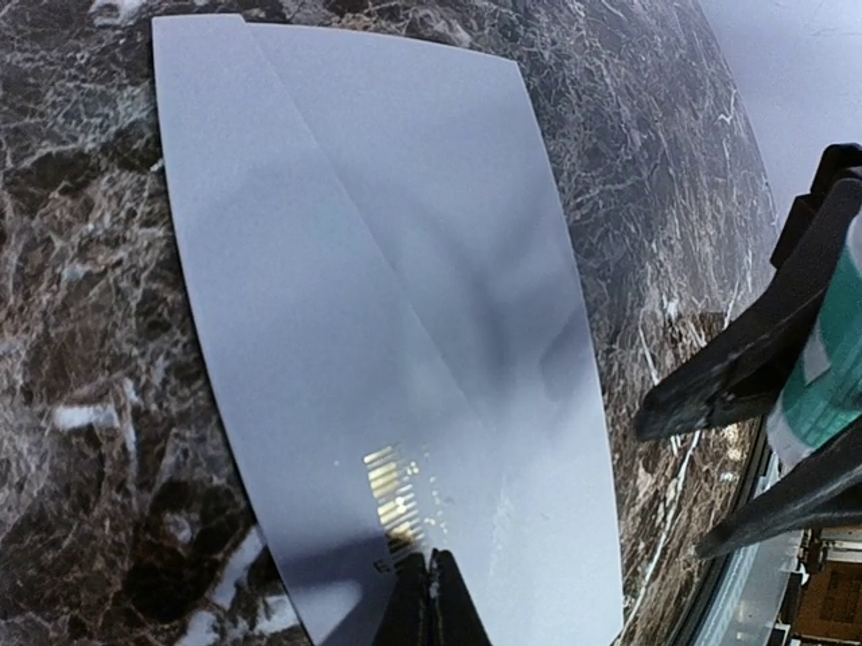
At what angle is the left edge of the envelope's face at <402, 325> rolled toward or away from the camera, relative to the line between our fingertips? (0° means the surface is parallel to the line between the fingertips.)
Toward by 37°
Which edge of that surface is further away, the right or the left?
Right
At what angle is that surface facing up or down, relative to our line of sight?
Up by 6°
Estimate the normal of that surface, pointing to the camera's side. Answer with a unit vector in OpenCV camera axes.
(0.61, -0.08, -0.79)
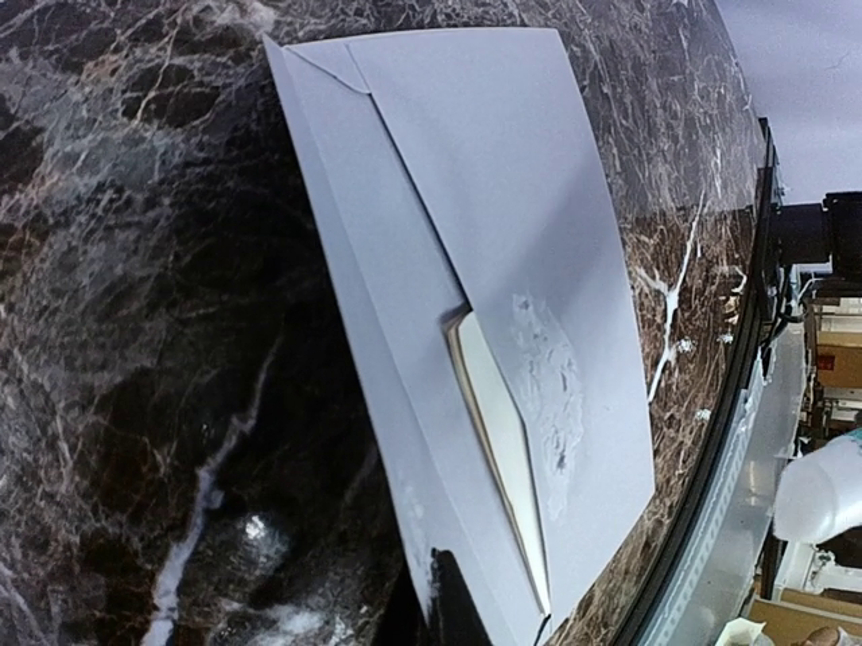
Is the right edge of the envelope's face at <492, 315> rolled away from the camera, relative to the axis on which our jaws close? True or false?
True
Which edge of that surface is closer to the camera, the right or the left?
Left
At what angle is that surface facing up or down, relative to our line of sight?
Down by 1°
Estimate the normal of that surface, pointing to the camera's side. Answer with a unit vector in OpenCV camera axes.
(0.63, 0.02, -0.78)
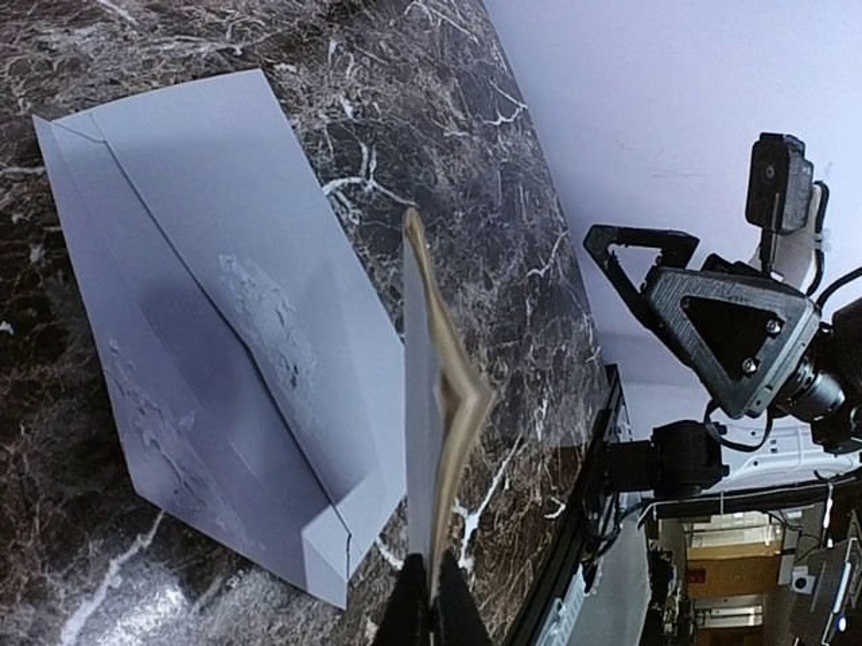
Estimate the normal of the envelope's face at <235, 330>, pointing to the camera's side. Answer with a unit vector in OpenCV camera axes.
(0.82, -0.17, -0.55)
